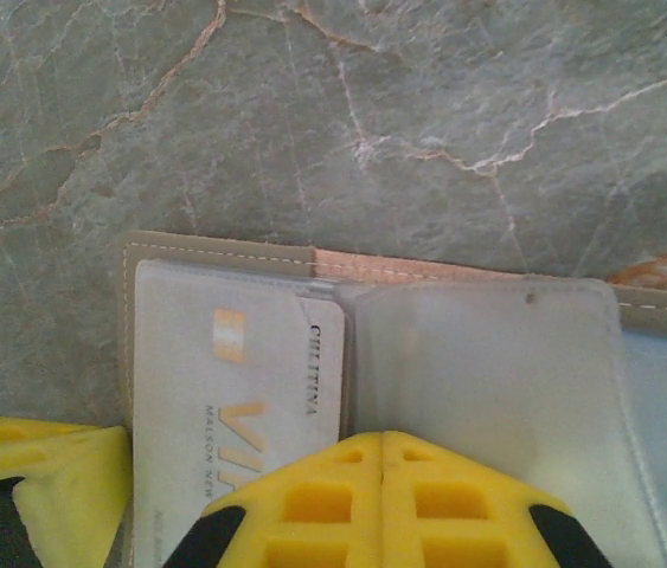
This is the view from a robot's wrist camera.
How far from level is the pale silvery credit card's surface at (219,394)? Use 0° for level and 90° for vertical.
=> 2°
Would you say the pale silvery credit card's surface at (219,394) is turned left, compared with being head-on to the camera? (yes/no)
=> Yes
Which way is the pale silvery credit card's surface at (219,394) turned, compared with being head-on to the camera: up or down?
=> Down
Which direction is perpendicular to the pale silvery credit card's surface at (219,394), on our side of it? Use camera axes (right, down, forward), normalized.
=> (-0.49, 0.10, -0.87)
